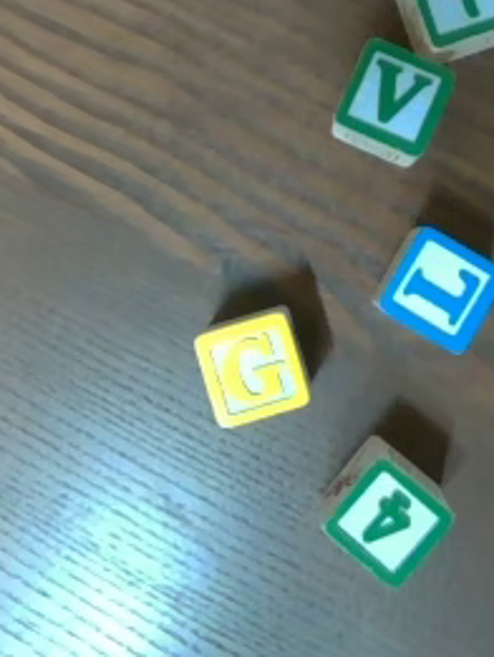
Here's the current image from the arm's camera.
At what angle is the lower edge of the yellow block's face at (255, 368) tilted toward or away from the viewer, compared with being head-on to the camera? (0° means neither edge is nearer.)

9° away

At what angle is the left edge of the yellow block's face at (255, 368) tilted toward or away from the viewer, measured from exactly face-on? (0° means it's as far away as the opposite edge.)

4° away

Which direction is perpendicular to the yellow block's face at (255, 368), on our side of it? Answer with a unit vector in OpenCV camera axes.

x=-0.09, y=0.10, z=-0.99

